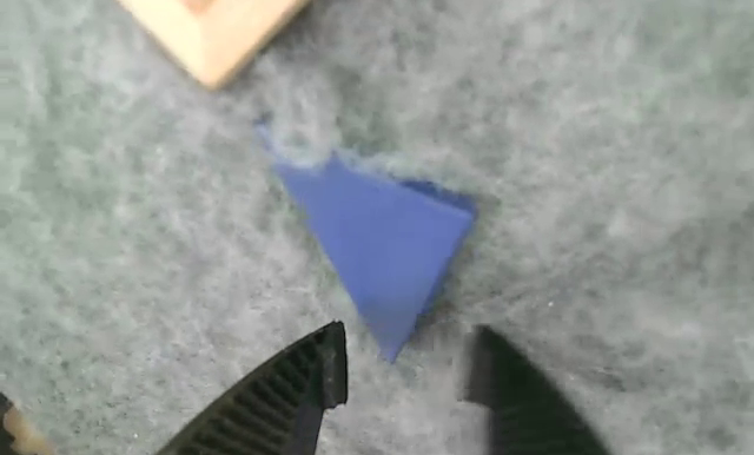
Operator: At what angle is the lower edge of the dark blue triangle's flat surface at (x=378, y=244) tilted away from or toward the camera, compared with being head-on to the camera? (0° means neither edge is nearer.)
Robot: 26 deg away from the camera
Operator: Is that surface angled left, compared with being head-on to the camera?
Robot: Yes
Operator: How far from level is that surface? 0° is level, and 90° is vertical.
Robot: 12 deg
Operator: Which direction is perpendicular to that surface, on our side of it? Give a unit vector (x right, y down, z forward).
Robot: x=-0.38, y=0.38, z=-0.84
